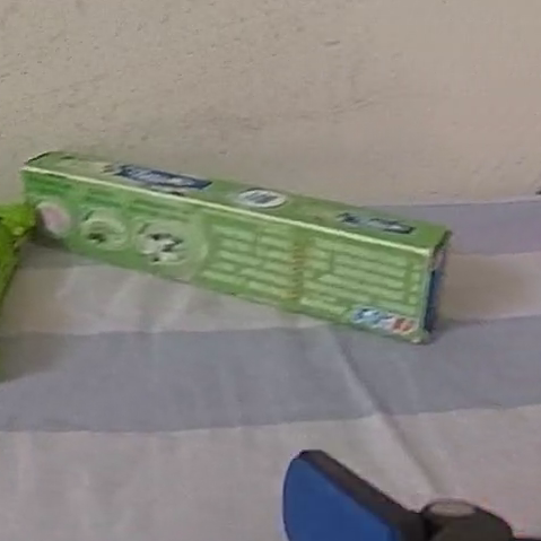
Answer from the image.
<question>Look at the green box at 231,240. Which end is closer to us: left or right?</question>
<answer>Right.</answer>
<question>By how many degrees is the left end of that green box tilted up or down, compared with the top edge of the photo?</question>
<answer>13 degrees up.</answer>
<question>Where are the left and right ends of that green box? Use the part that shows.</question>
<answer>17,191 and 442,292</answer>
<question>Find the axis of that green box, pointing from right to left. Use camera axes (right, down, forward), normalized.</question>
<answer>x=-0.91, y=-0.23, z=0.36</answer>
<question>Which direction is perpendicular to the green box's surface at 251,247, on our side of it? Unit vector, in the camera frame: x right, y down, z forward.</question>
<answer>x=-0.42, y=0.36, z=-0.83</answer>
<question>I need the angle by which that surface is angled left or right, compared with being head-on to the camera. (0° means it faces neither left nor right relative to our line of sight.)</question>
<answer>28 degrees left.</answer>
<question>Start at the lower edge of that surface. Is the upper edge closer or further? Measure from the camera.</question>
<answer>Closer.</answer>
